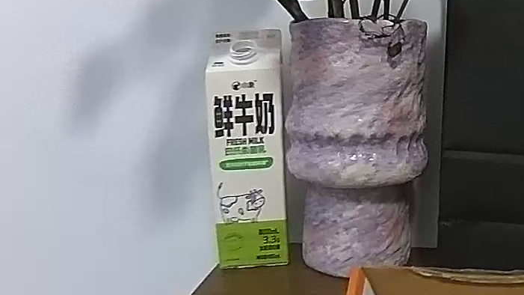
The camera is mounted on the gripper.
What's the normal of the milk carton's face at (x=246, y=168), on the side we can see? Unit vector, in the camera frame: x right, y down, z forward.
(-0.08, 0.18, -0.98)

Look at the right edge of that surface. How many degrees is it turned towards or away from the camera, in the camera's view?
6 degrees towards

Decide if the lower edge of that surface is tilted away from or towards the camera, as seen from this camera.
away

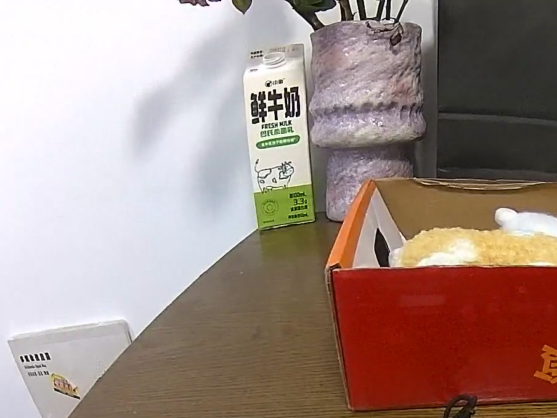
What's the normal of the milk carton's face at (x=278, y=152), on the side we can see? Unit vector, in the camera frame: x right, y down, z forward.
(-0.09, 0.19, -0.98)

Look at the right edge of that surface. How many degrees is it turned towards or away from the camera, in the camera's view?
6 degrees towards

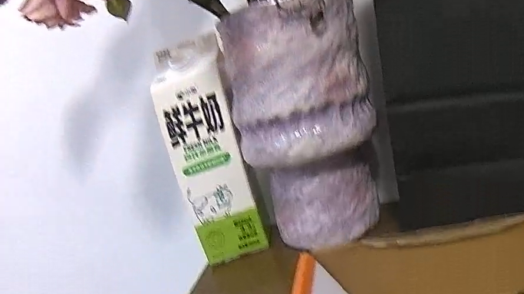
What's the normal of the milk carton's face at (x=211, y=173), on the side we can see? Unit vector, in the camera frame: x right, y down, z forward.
(-0.06, 0.22, -0.97)

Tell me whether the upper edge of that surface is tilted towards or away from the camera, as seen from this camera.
towards

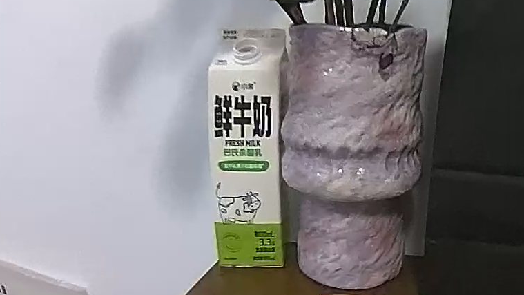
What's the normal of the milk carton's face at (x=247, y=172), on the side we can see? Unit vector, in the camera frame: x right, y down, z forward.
(-0.18, 0.23, -0.96)

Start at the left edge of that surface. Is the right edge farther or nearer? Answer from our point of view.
nearer

